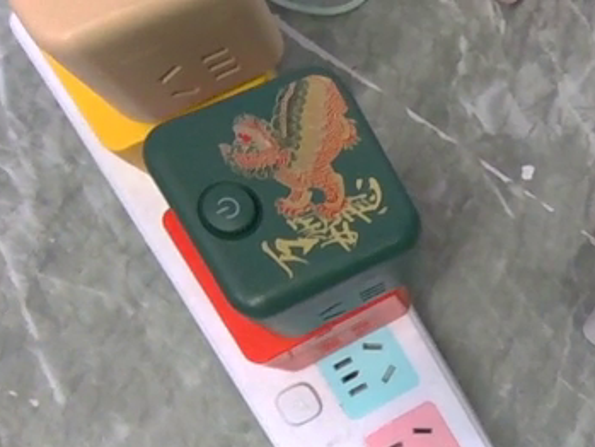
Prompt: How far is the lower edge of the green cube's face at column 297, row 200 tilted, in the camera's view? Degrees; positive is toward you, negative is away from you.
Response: 16

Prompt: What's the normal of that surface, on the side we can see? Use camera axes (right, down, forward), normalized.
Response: (-0.12, -0.25, -0.96)

